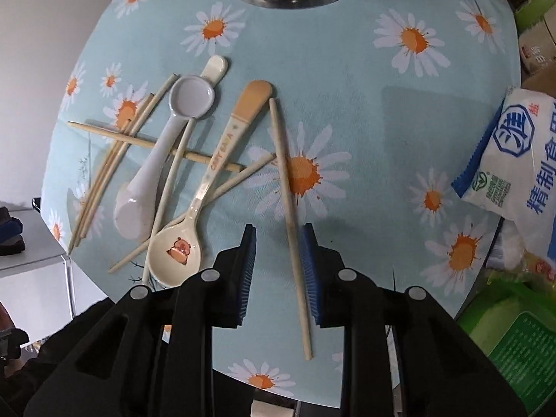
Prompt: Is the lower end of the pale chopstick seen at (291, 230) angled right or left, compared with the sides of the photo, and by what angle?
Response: 8 degrees right

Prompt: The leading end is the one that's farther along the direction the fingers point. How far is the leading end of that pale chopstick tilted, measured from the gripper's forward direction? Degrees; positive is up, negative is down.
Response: 73

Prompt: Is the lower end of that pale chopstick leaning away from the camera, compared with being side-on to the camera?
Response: Yes

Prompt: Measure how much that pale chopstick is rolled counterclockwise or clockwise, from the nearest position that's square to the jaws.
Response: 9 degrees counterclockwise

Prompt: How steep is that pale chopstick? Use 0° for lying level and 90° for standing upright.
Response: 0 degrees

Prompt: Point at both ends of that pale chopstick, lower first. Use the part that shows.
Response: (309, 360) and (272, 97)

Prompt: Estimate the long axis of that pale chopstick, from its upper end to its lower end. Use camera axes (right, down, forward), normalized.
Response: [0.14, 0.98, 0.11]

